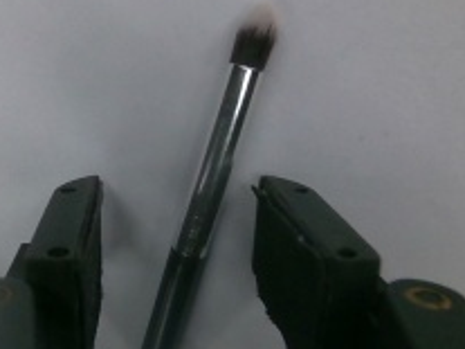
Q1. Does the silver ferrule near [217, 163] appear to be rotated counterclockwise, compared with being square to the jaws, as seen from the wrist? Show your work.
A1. Ends: upper [246, 66]; lower [189, 256]
Axis, lower to upper (right, down, forward): [0.29, -0.95, -0.14]
Fingers: [-0.19, -0.29, 0.94]
Result: No

